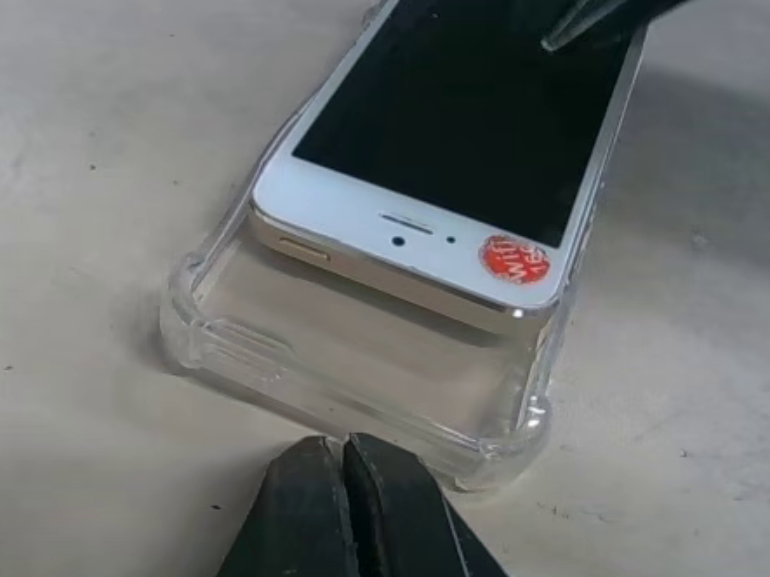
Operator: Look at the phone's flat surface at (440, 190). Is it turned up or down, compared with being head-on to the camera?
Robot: Up.
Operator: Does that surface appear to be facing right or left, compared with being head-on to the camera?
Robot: Right.
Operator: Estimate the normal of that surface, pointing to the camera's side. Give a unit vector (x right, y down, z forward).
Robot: [0.17, -0.66, -0.73]
